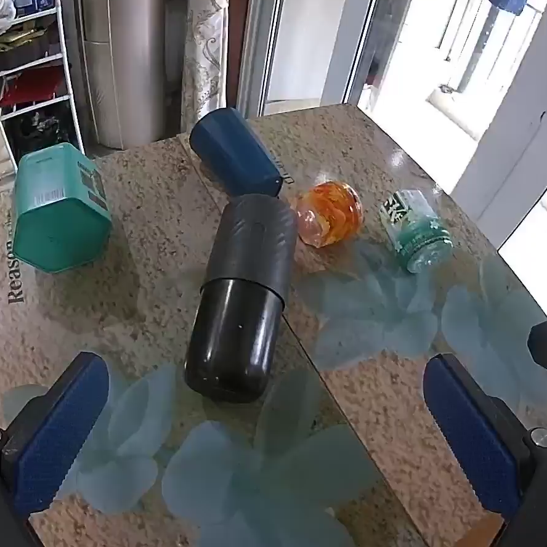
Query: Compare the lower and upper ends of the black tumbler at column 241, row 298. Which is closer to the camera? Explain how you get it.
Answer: Ends: lower column 222, row 402; upper column 262, row 194
Axis, upper to lower (right, down, forward): [-0.14, 0.88, -0.46]
Result: Lower.
